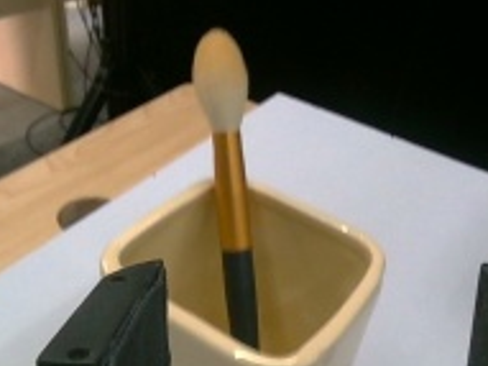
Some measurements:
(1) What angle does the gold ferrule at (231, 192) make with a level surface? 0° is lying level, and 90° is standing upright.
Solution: 50°
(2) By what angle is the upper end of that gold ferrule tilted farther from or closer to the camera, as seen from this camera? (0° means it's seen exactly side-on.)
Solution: 5° farther
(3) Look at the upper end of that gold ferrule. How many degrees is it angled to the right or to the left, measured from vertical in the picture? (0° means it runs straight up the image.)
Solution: 4° left
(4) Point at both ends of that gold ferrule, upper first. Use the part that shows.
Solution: (227, 132) and (235, 250)
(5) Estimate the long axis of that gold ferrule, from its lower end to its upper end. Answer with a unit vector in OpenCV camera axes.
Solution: (-0.07, -0.99, 0.11)
